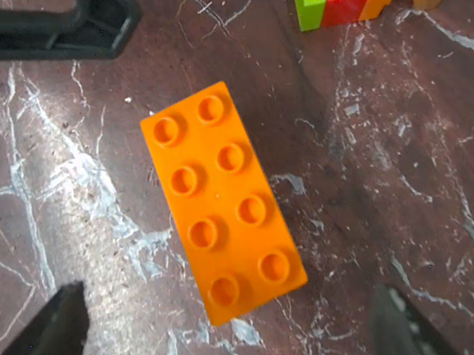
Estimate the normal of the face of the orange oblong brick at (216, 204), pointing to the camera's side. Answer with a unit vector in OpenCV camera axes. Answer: (-0.08, -0.09, -0.99)
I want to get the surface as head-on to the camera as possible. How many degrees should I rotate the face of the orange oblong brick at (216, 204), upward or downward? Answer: turn it downward by 2°
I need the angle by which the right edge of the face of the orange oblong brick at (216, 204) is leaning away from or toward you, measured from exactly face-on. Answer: toward me by 7°
